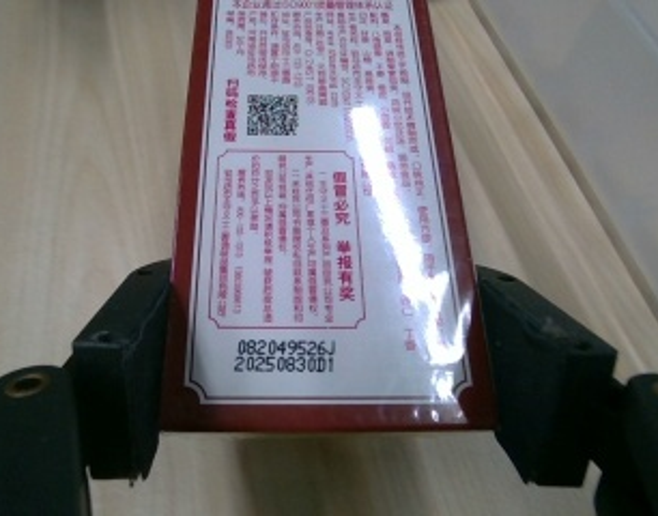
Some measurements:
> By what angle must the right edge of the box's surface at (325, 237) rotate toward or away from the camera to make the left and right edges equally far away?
Turn it 6 degrees toward the camera
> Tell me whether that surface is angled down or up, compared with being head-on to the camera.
Up
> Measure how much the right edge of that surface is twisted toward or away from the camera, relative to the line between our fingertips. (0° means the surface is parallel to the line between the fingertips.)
1 degree toward
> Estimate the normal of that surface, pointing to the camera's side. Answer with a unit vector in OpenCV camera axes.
x=0.11, y=-0.33, z=-0.94
